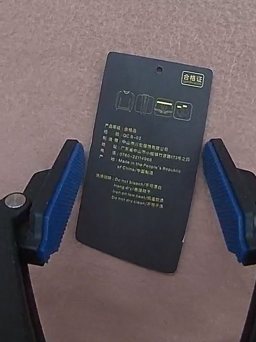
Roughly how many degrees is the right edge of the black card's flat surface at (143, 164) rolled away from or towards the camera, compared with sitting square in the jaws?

4 degrees towards

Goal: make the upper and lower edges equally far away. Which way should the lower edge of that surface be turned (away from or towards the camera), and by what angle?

turn it 7 degrees towards the camera

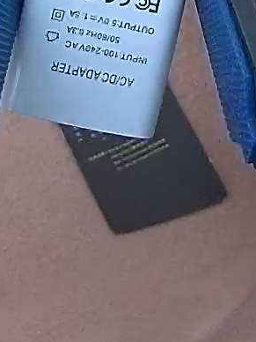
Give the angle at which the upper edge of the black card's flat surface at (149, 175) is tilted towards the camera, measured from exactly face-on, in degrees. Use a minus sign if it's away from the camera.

4

